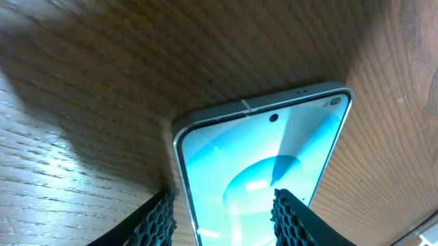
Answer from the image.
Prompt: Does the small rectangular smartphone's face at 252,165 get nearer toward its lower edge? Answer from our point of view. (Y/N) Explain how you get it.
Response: Normal (right, down, forward): x=0.33, y=0.58, z=-0.75
Result: N

